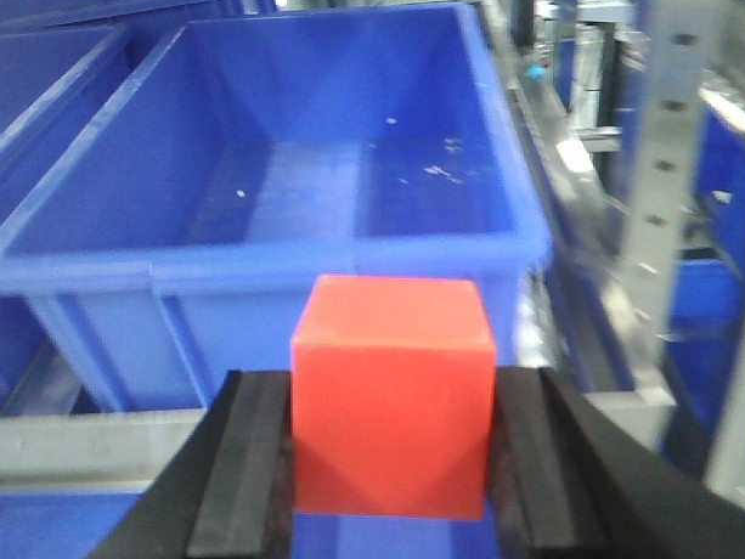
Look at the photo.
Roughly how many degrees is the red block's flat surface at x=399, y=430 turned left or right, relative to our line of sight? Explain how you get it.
Normal (right, down, forward): x=0.00, y=0.45, z=-0.89
Result: Right by 3°.

